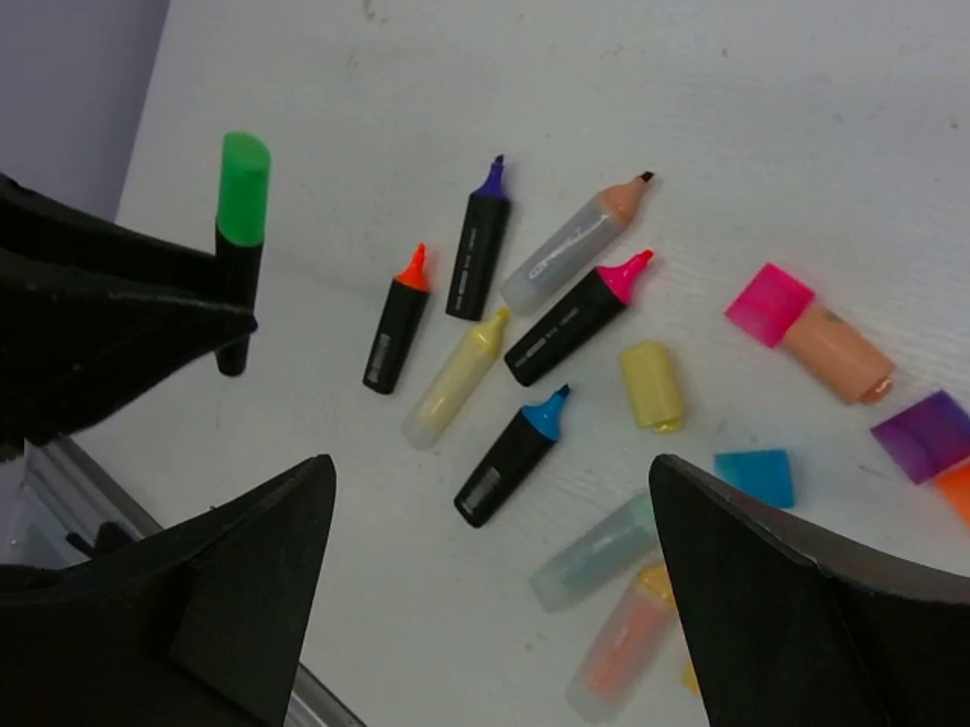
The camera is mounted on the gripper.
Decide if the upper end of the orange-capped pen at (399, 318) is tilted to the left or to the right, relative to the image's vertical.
To the right
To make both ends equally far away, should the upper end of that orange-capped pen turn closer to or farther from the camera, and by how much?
Turn it 6° farther from the camera
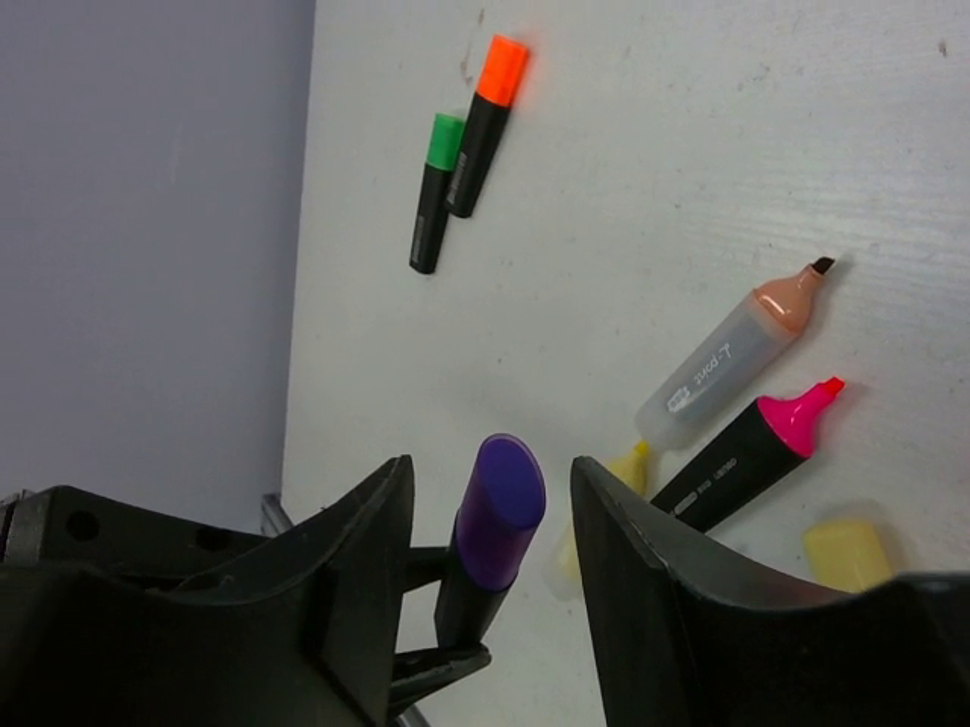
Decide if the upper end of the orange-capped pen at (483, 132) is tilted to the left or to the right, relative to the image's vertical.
To the right
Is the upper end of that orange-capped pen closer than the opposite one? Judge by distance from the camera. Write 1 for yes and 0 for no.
1
